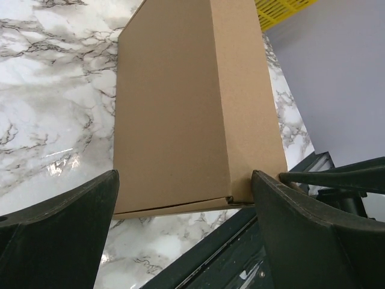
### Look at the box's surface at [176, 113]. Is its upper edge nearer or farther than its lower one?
Farther.

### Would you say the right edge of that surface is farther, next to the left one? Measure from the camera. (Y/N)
N

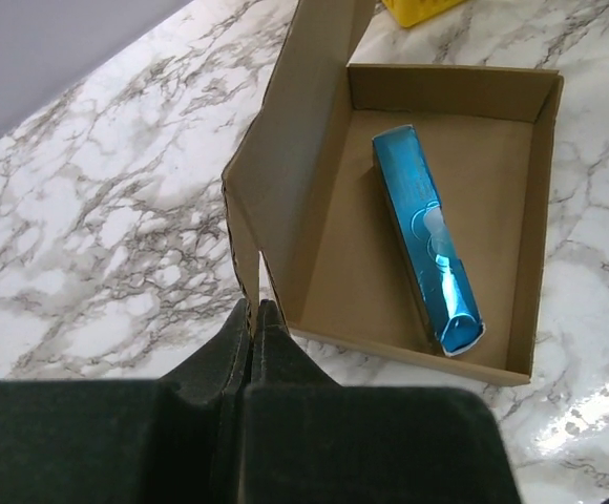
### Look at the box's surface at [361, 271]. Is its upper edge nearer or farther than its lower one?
Farther.

